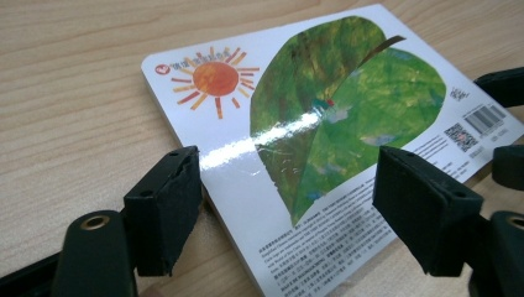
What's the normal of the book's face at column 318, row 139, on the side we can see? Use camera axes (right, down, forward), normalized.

x=0.15, y=-0.49, z=-0.86

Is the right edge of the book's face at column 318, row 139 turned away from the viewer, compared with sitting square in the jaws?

yes

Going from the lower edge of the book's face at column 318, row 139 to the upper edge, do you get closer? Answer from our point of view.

no

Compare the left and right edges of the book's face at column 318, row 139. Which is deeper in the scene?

right

